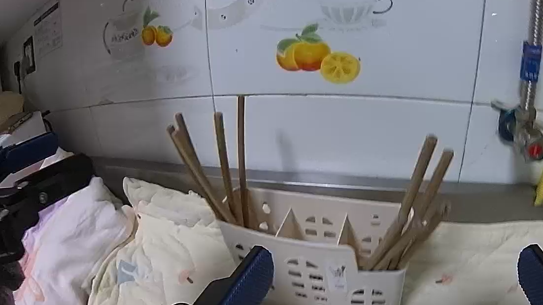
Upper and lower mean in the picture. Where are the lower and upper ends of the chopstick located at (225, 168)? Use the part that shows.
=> (236, 224) and (217, 111)
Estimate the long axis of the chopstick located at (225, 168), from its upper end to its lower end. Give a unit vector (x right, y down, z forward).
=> x=0.03, y=0.82, z=0.57
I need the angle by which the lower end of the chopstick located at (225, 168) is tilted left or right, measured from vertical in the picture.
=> right by 9 deg
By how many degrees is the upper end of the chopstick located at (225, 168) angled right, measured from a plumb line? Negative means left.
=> 4
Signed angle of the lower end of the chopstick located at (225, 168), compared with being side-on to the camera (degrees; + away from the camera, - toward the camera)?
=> 38
